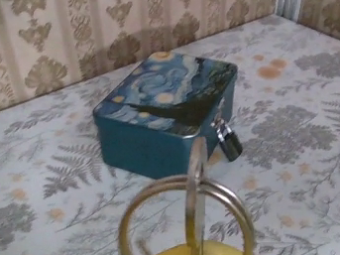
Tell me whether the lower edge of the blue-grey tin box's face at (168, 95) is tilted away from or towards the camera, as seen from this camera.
towards
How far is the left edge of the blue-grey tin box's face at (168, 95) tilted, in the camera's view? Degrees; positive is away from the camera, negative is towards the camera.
5
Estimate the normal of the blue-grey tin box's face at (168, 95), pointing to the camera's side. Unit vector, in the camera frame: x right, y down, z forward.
x=-0.05, y=-0.79, z=-0.60
